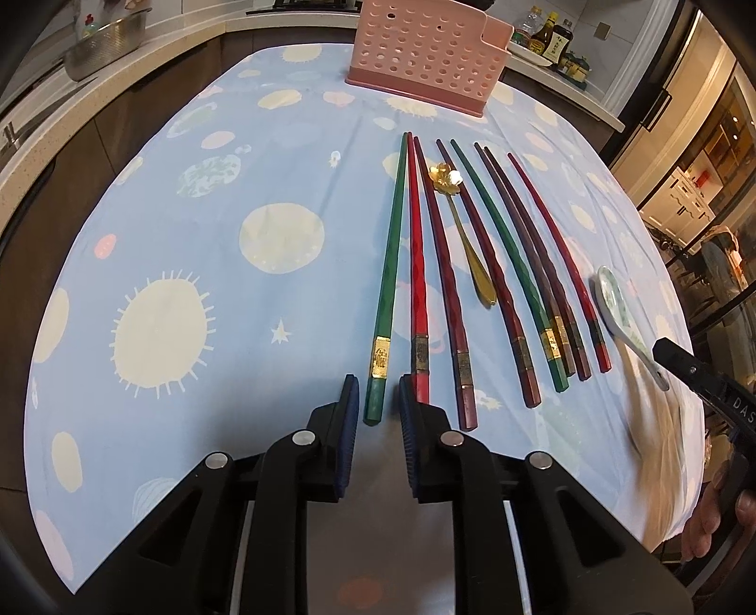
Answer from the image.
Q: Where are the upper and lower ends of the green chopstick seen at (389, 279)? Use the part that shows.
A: (405, 133) and (371, 425)
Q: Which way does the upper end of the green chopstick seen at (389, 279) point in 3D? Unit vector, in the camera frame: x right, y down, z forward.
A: (0.12, -0.87, 0.48)
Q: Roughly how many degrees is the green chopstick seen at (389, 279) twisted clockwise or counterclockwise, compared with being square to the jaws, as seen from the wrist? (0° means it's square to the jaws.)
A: 9° clockwise
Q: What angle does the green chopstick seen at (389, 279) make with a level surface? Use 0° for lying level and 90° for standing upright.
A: 0°
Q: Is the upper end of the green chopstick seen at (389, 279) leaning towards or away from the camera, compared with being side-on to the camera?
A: away
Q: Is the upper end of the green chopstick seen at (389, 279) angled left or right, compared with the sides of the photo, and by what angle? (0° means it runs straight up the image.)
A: 7° right
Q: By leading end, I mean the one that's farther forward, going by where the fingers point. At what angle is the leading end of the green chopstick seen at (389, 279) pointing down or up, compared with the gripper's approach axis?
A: 46° up
